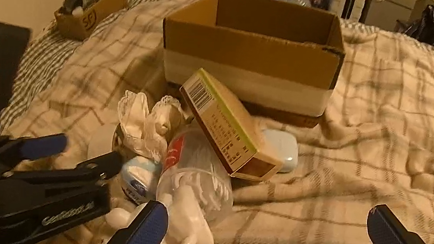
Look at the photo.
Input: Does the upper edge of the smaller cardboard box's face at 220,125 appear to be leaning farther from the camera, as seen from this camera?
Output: yes
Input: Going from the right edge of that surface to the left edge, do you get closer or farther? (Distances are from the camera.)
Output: farther
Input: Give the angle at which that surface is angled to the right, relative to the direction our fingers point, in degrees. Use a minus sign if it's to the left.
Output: -22
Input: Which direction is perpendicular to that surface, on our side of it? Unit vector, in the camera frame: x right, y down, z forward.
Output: [-0.52, -0.30, -0.80]
